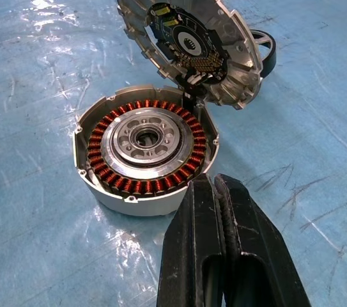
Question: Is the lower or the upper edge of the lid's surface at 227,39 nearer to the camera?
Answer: Upper

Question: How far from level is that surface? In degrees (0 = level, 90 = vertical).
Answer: 74 degrees

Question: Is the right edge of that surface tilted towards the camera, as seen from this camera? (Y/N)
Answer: Y

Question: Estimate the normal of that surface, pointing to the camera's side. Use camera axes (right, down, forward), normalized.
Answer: [-0.65, 0.74, -0.17]

